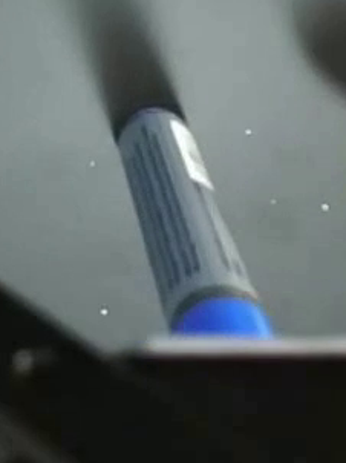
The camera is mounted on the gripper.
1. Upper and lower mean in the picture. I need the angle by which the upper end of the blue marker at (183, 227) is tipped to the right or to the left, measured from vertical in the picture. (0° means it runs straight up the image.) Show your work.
Ends: upper (141, 110); lower (228, 350)
Result: Left by 20°
